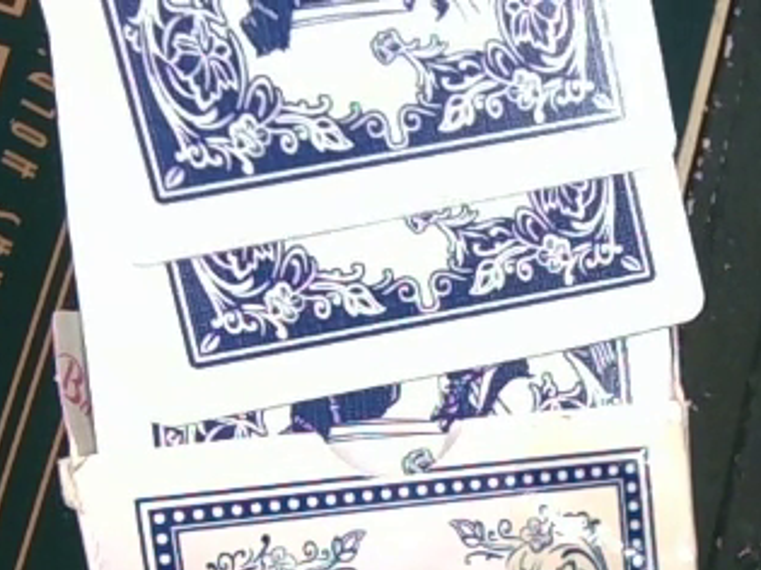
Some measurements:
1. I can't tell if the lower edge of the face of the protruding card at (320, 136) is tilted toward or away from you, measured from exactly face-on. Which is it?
Toward.
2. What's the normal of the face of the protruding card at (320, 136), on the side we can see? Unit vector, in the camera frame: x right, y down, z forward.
[0.02, -0.26, -0.97]
